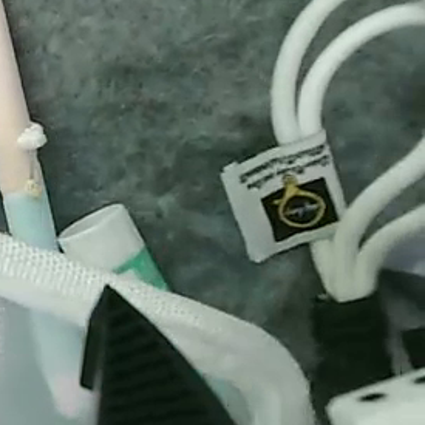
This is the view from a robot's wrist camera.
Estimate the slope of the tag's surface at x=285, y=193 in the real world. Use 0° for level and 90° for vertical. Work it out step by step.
Normal (right, down, forward): x=0.31, y=0.07, z=-0.95
Up: x=0.36, y=0.02, z=-0.93
Result: 5°

